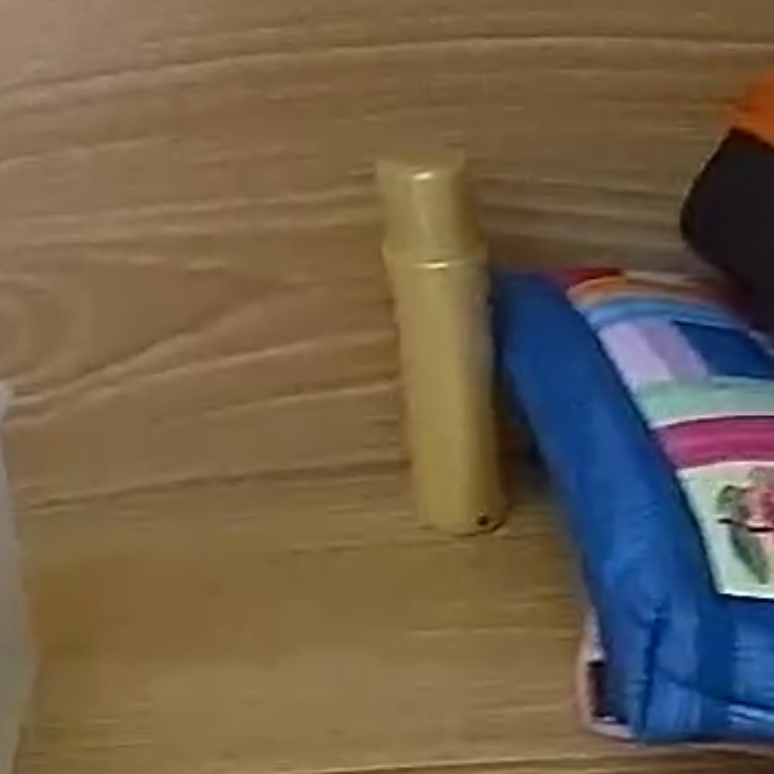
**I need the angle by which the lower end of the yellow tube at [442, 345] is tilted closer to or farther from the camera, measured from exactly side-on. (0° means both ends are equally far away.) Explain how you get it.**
Ends: lower [460, 534]; upper [418, 156]
Axis, upper to lower (right, down, forward): x=0.09, y=0.93, z=0.35
Result: farther from the camera by 19°

